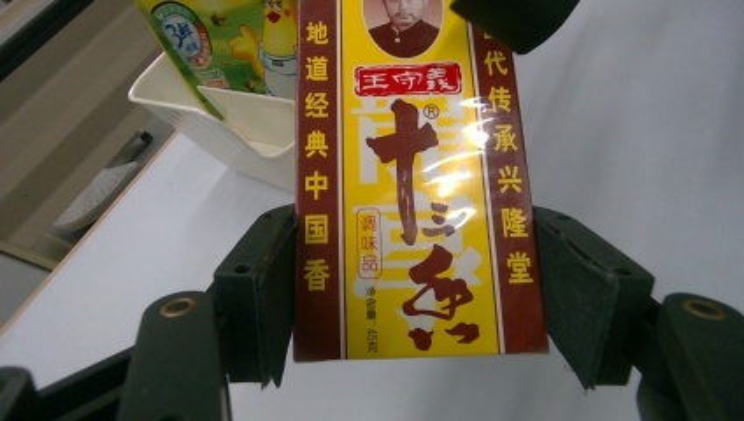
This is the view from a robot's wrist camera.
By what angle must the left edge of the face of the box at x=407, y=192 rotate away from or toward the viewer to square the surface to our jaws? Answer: turn it 1 degree toward the viewer
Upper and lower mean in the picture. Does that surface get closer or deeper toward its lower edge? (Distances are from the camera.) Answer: closer
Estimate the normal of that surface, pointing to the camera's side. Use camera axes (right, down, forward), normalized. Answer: (-0.02, -0.21, -0.98)
